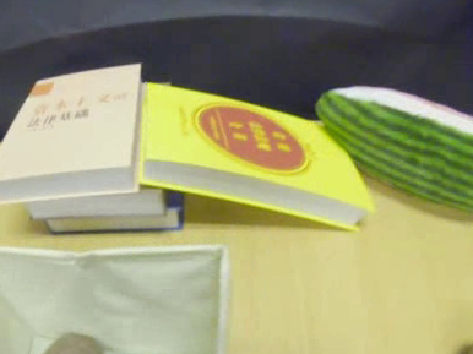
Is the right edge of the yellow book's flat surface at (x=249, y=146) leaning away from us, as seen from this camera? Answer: Yes.
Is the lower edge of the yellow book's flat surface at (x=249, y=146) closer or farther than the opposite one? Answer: Closer.
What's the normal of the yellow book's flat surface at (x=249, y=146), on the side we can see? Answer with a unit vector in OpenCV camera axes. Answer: (0.34, -0.72, -0.60)
